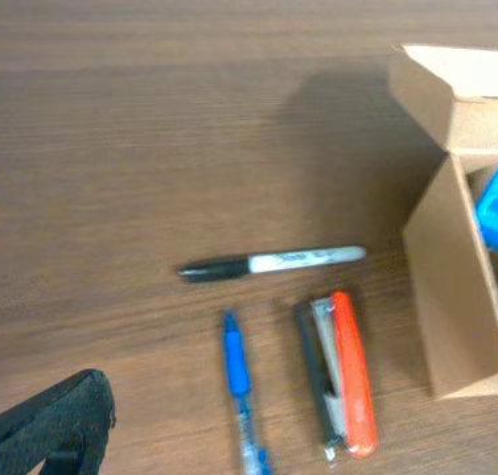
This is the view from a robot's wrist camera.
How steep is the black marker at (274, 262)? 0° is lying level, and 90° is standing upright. 0°.
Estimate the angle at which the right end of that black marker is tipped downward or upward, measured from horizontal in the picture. 7° up.
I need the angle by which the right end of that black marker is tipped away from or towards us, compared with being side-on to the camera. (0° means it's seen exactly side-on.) 6° away.
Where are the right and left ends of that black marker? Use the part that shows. (365, 251) and (179, 274)
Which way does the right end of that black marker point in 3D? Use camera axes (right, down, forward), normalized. x=0.99, y=-0.11, z=0.04
